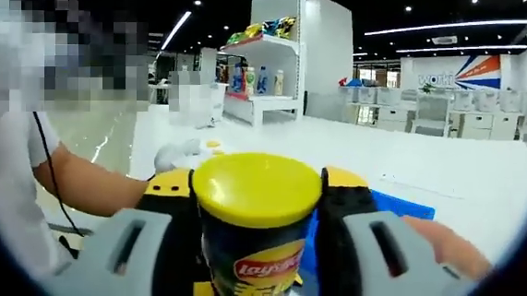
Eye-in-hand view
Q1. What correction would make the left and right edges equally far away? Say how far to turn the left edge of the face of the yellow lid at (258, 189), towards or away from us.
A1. turn it 6° away from us

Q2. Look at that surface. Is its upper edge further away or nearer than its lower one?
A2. further away

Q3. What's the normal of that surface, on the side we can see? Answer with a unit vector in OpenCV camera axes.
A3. (0.07, -0.89, -0.45)

